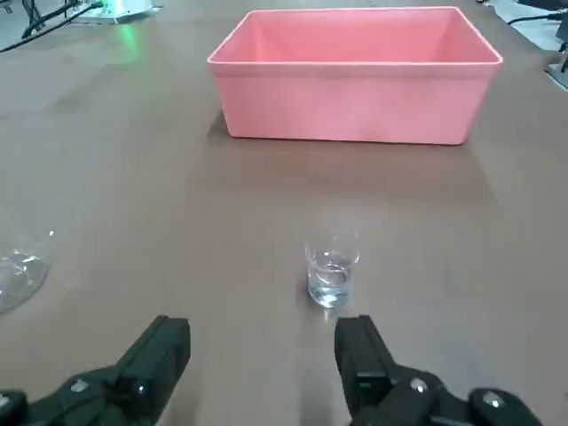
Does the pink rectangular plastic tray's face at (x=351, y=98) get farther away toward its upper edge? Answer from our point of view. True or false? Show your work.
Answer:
Normal (right, down, forward): x=-0.14, y=0.74, z=-0.66
Result: False.
